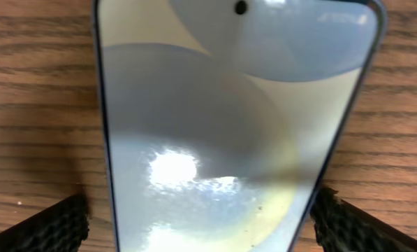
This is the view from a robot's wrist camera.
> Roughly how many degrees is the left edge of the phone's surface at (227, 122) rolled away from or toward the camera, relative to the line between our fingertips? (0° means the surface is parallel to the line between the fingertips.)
0 deg
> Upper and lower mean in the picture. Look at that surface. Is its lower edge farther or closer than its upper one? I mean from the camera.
farther
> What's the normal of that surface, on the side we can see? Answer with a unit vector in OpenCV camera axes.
[0.05, 0.43, -0.90]
